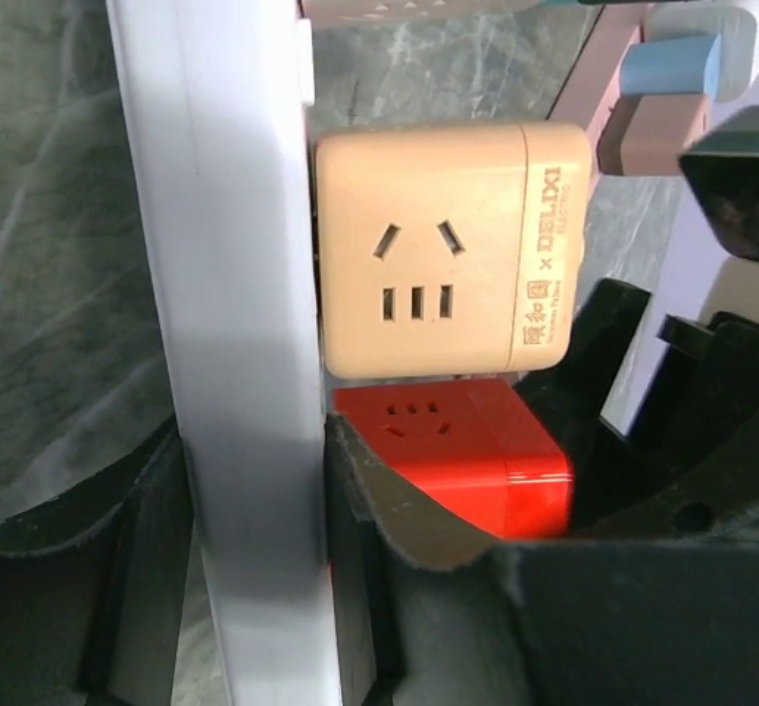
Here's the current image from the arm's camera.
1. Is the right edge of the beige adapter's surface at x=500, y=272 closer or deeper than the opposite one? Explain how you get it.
Normal (right, down, forward): [0.16, 0.34, -0.93]
Result: deeper
